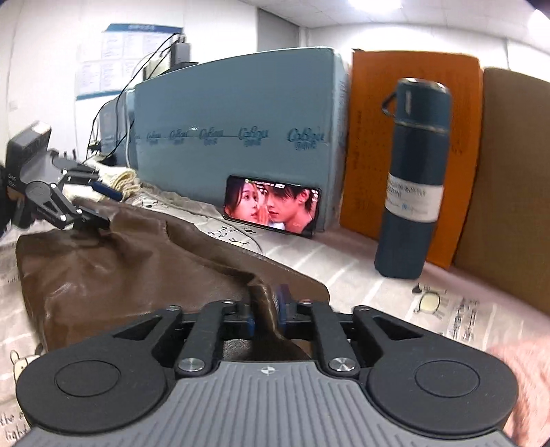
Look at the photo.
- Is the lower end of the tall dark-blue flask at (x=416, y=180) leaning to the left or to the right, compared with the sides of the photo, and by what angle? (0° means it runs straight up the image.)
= 9° left
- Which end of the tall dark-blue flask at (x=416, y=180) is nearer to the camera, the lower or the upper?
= upper
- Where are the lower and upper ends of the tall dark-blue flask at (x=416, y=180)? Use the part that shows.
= (x=393, y=279) and (x=425, y=79)
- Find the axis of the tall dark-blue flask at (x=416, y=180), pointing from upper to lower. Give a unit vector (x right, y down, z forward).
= x=-0.03, y=0.92, z=0.39
